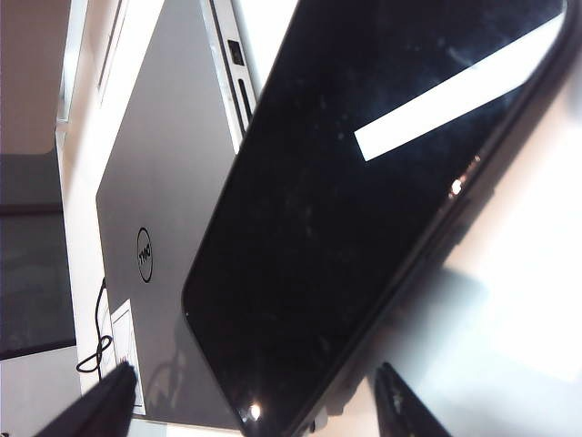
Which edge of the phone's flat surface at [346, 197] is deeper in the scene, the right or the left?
Left

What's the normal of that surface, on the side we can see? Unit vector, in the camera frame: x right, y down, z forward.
x=-0.74, y=-0.04, z=-0.67

